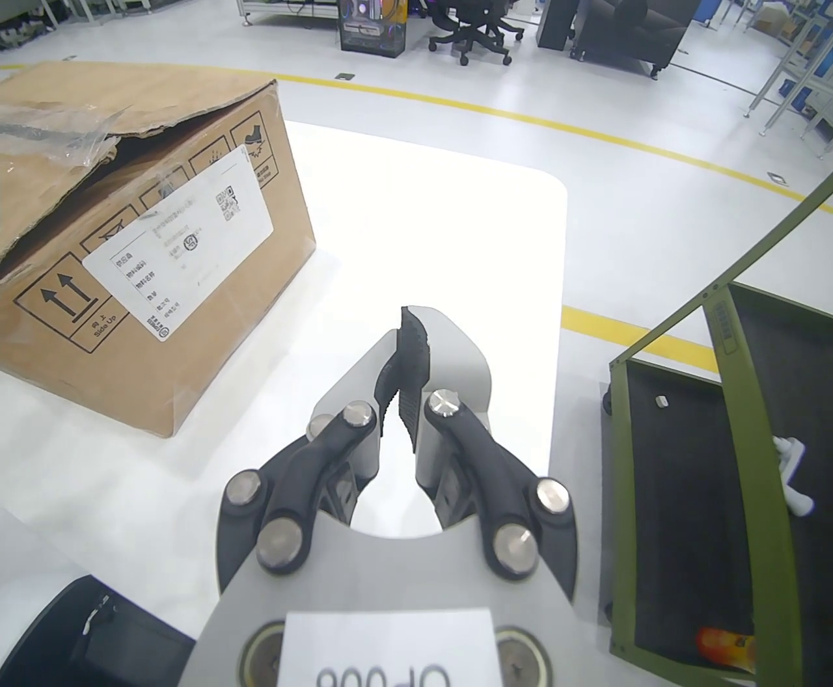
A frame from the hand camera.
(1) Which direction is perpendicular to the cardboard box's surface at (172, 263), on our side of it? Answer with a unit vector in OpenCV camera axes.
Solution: [0.93, 0.34, -0.13]
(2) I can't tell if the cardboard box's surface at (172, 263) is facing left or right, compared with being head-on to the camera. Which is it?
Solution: right
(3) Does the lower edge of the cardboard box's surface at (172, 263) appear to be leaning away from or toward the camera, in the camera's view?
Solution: away
